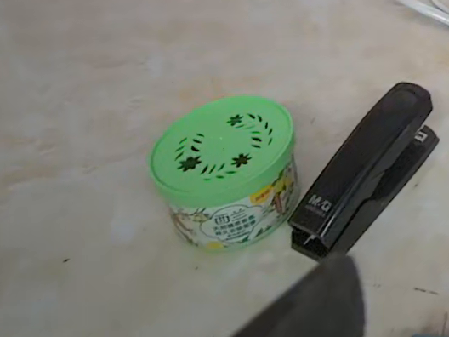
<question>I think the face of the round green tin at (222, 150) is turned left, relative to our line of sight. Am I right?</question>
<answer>Yes</answer>
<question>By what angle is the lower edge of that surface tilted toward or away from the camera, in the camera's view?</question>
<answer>Toward by 42 degrees</answer>
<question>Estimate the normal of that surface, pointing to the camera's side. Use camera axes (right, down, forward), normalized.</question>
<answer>[-0.24, -0.63, -0.74]</answer>
